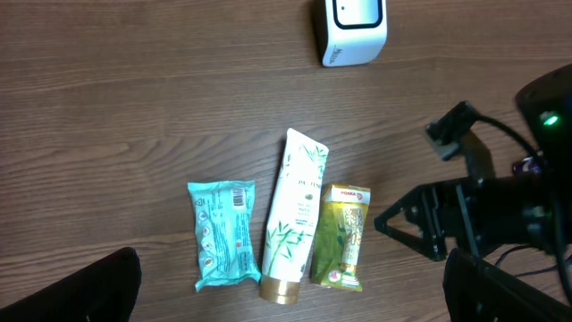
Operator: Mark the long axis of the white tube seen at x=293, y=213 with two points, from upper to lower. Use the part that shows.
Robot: x=307, y=131 and x=278, y=303
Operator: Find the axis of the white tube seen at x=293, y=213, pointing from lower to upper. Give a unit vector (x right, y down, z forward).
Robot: [0.18, -0.94, 0.28]
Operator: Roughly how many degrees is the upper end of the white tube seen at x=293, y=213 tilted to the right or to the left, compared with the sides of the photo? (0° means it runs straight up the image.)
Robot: 10 degrees to the right
